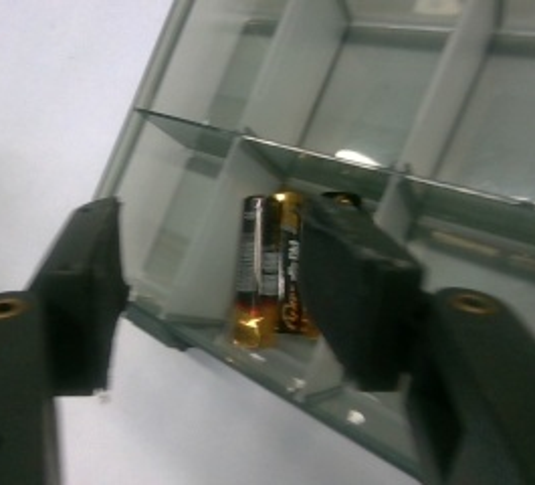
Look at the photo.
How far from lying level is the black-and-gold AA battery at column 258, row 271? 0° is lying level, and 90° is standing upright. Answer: 6 degrees
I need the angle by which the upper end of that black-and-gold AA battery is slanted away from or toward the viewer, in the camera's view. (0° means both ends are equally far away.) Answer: away by 2 degrees
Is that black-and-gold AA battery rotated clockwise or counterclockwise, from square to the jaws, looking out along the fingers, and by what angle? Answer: CW by 2 degrees
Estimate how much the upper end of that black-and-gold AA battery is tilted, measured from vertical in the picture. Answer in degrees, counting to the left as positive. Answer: -2
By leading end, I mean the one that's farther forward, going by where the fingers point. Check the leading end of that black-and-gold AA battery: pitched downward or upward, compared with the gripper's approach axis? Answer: up
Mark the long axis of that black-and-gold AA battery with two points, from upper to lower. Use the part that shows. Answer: column 260, row 196 and column 256, row 347
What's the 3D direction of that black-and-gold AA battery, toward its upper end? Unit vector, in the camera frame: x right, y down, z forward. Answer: [0.03, -1.00, 0.09]
